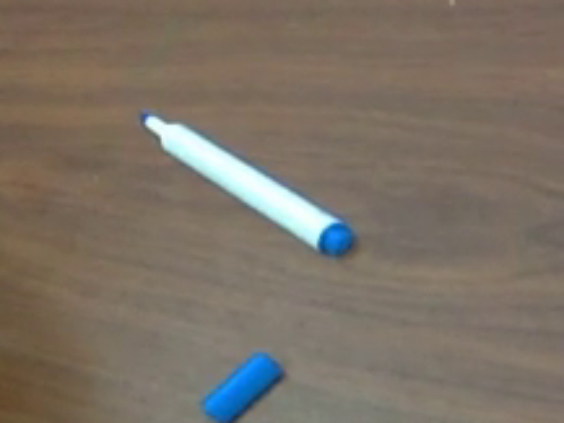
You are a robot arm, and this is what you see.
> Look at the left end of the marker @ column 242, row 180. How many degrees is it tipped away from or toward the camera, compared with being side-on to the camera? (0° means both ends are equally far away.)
Away by 33 degrees
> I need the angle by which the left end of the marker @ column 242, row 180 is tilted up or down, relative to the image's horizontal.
Up by 32 degrees
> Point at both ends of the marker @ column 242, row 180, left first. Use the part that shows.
column 140, row 117 and column 349, row 248
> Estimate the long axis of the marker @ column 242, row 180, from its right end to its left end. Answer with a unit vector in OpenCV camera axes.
[-0.71, -0.50, 0.50]
